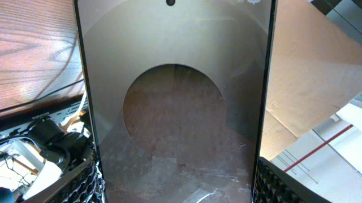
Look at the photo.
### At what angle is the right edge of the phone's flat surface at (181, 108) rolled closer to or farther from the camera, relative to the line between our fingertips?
Closer by 3 degrees

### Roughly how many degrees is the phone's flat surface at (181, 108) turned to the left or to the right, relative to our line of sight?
Left by 3 degrees

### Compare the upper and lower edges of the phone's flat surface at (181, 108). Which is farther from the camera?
Lower

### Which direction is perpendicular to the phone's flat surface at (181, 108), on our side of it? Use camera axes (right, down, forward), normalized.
[-0.06, 0.28, -0.96]

